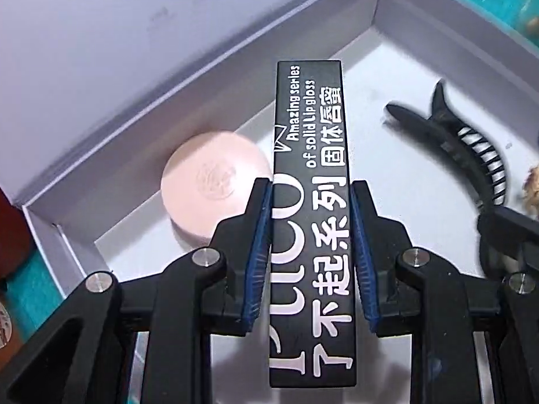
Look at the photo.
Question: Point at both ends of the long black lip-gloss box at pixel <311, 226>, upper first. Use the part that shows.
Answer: <308, 60> and <313, 389>

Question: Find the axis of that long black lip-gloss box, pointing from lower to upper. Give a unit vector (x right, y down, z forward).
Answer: [0.04, -0.94, 0.33]

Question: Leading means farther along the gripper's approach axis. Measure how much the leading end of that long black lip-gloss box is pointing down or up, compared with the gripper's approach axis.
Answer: 38 degrees up

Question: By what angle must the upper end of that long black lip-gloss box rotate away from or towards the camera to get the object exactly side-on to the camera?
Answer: Turn it 19 degrees towards the camera

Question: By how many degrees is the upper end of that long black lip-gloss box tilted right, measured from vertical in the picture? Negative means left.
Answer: -1

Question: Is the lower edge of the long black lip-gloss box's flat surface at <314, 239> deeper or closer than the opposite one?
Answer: Closer

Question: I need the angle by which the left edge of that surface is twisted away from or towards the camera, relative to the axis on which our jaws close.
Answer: 2 degrees away

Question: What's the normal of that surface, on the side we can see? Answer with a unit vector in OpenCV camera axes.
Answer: [-0.12, -0.33, -0.94]

